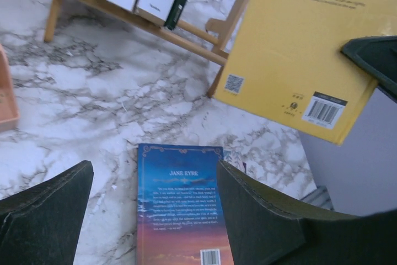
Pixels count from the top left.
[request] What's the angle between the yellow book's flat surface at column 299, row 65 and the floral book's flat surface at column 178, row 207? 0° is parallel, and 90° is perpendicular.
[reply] 45 degrees
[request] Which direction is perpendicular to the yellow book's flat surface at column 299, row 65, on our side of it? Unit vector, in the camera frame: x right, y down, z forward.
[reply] x=-0.23, y=0.18, z=-0.96
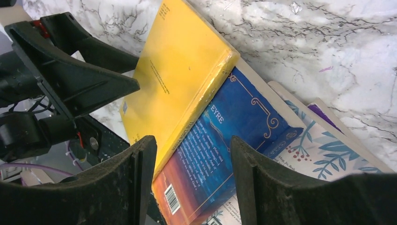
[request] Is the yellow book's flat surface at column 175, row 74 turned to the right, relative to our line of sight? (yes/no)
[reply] no
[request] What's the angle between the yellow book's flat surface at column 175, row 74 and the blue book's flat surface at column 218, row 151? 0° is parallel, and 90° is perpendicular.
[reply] 0 degrees
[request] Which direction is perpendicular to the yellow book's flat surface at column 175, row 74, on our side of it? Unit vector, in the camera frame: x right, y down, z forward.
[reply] x=-0.74, y=-0.02, z=-0.67
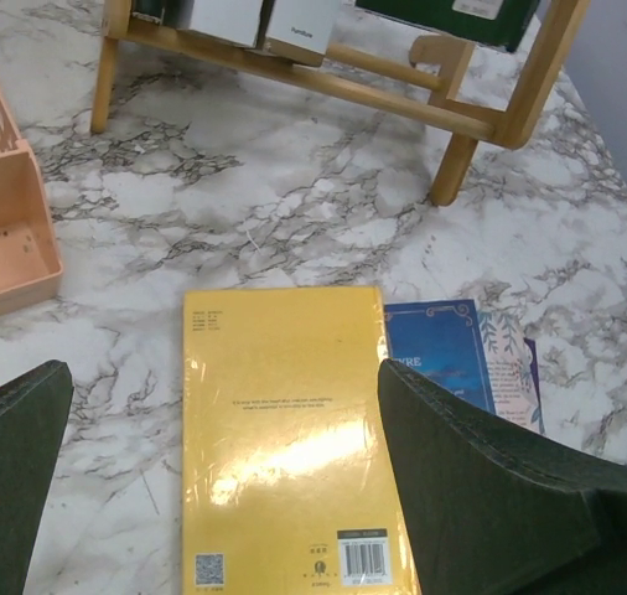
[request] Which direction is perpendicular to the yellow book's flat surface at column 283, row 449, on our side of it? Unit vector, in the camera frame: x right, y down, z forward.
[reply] x=0.13, y=-0.35, z=-0.93
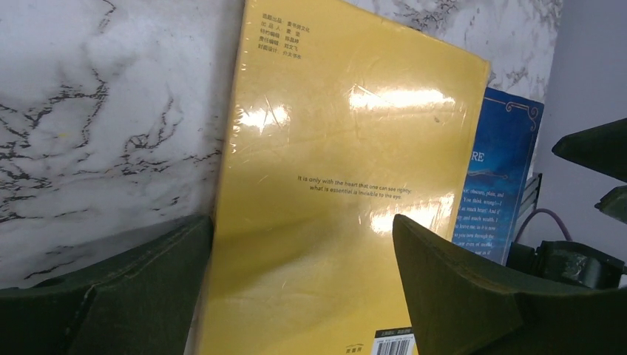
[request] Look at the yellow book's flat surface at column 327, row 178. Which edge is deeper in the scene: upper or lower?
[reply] lower
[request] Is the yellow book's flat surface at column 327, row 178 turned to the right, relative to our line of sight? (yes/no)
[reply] yes
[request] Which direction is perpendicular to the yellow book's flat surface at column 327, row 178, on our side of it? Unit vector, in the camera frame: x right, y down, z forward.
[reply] x=0.40, y=0.15, z=-0.90
